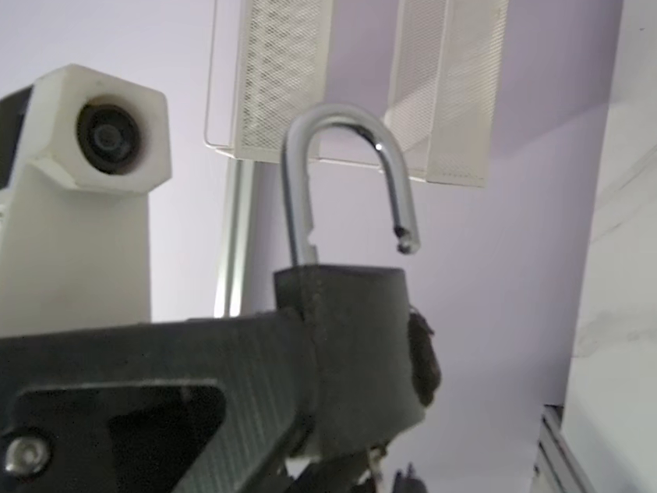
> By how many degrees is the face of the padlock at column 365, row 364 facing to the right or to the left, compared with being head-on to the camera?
51 deg to the right
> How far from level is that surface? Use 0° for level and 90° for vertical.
40 deg
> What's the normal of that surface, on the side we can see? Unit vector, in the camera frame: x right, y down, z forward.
(0.73, -0.16, -0.66)
